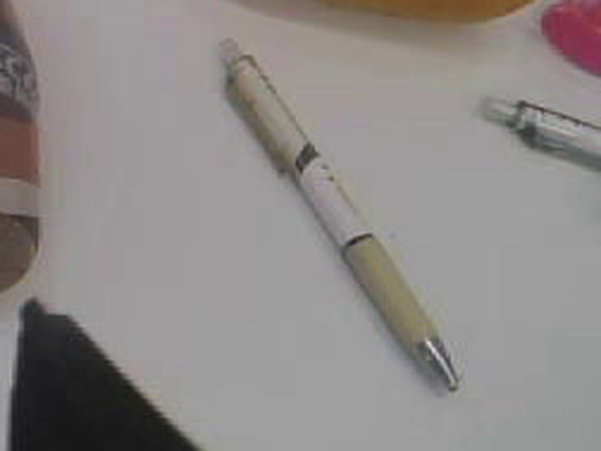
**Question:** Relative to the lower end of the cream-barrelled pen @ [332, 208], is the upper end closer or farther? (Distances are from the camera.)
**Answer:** farther

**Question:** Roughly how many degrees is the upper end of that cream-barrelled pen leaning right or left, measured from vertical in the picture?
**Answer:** 34 degrees left

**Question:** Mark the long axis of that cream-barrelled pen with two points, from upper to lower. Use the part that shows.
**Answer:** [222, 43] and [455, 389]

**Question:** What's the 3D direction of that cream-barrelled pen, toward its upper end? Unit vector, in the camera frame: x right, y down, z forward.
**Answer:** (-0.47, -0.80, 0.36)

